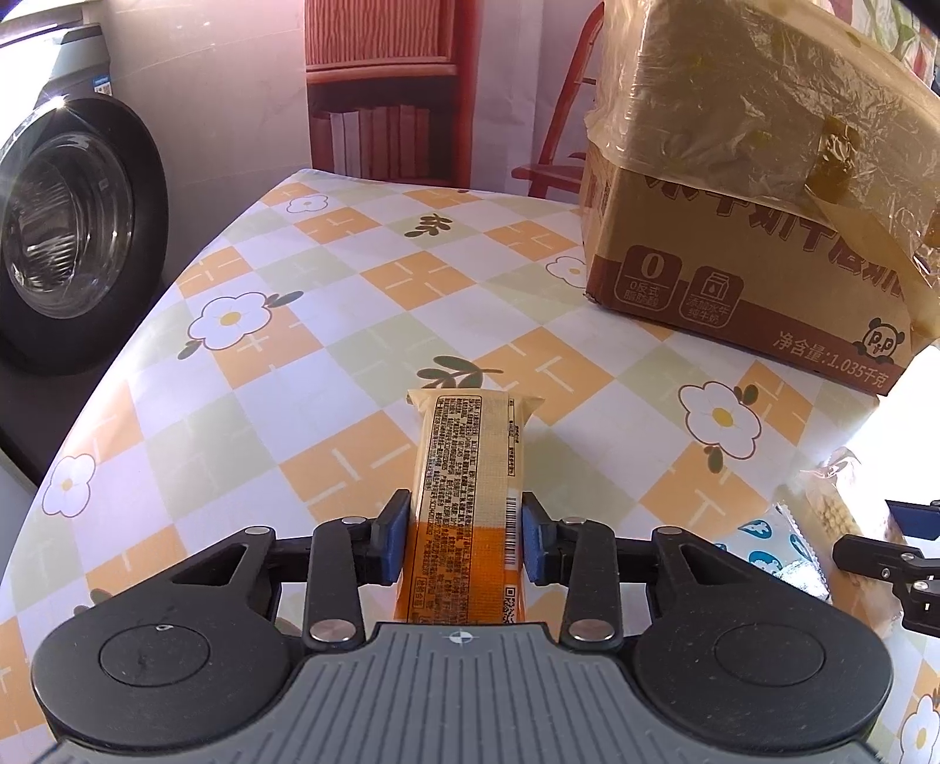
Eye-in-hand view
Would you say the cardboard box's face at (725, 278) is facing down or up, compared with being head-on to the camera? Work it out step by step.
Normal (right, down, forward): x=-0.22, y=0.69, z=-0.69
Result: Down
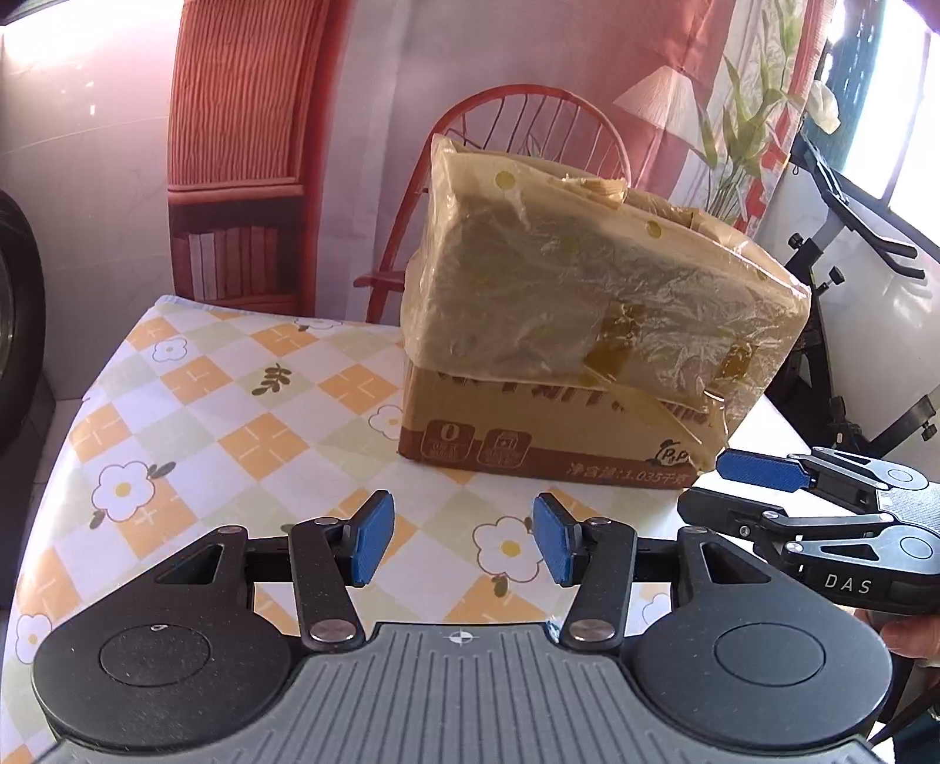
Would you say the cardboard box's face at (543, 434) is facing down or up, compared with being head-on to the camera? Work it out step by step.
Normal (right, down, forward): x=0.04, y=0.63, z=-0.78
Result: Down
